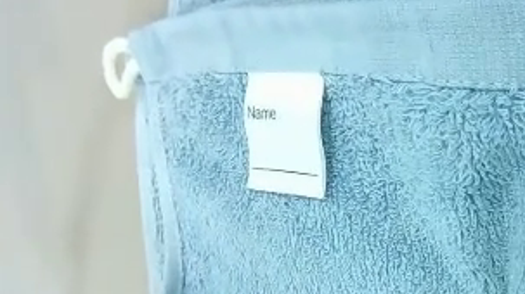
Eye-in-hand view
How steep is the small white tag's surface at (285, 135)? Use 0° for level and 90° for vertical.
2 degrees
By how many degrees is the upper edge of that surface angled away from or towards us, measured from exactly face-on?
Towards us by 9 degrees
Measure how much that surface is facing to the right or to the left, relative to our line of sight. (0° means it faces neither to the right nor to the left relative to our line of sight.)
To the left by 43 degrees
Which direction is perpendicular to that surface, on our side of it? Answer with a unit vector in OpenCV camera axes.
[-0.70, 0.13, -0.70]
